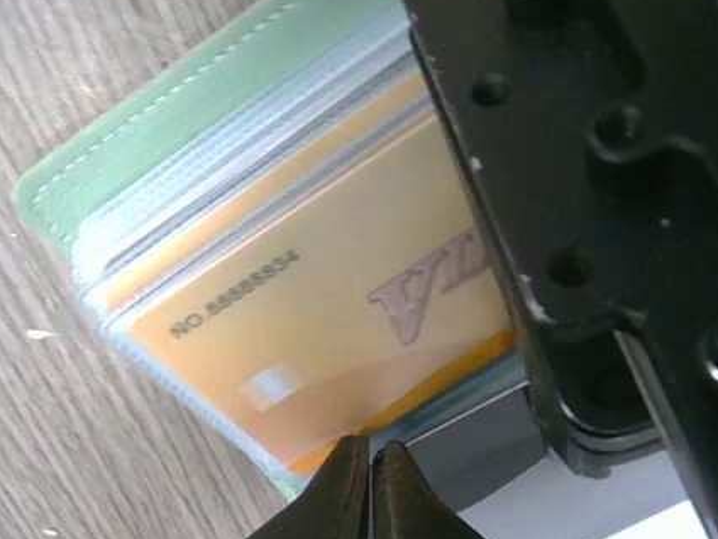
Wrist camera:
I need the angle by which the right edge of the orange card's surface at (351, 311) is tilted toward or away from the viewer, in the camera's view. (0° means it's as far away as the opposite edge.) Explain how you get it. Normal (right, down, forward): x=0.12, y=0.40, z=-0.91
Result: away from the viewer by 7°
